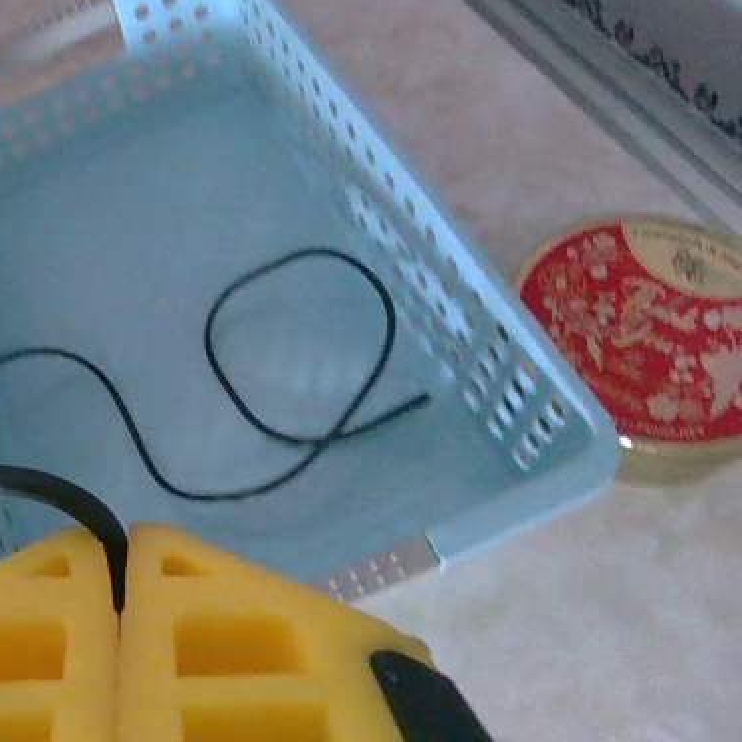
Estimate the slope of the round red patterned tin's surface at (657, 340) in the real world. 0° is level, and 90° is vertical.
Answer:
1°
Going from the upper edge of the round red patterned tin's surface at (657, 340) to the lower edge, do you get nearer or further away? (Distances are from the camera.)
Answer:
nearer
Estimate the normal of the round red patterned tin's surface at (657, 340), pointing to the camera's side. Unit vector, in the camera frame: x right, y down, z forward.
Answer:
x=0.02, y=-0.40, z=-0.92
